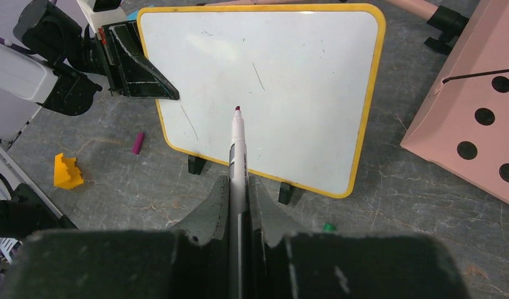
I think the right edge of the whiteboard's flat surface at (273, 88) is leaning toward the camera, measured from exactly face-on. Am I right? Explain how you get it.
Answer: Normal (right, down, forward): [-0.47, 0.48, -0.74]
Result: Yes.
